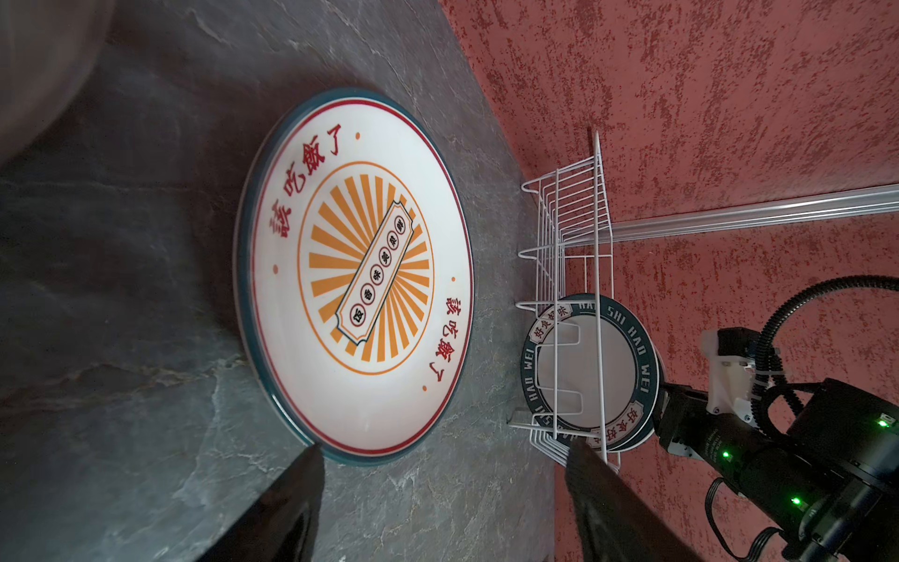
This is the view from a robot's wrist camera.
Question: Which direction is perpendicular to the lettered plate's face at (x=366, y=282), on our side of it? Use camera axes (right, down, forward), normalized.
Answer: [0.87, -0.06, -0.48]

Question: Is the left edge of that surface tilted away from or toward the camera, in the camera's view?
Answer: Toward

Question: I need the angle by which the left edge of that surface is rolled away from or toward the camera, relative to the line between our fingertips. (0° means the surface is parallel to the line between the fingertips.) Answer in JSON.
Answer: {"direction": "toward", "degrees": 60}

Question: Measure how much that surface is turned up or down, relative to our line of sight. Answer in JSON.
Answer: {"direction": "up", "degrees": 4}

